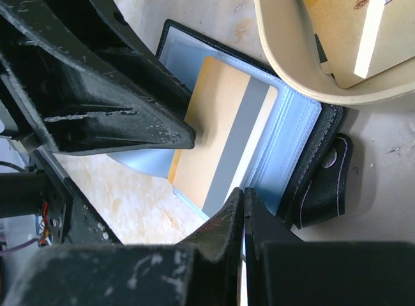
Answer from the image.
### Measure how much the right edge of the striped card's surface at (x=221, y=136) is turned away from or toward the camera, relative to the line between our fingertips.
toward by 36 degrees

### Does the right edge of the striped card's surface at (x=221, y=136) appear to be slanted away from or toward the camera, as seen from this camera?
toward

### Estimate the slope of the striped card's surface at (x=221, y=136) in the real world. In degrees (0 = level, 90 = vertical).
6 degrees

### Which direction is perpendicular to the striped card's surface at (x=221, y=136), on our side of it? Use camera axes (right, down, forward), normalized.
x=-0.71, y=0.06, z=-0.71

